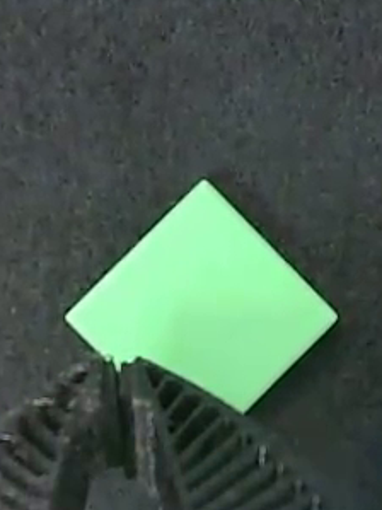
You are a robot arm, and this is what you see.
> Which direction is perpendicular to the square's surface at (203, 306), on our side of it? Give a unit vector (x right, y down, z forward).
[0.06, 0.00, -1.00]
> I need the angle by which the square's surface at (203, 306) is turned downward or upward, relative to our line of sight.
Downward by 4°
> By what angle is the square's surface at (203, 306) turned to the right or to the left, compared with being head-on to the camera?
To the right by 4°
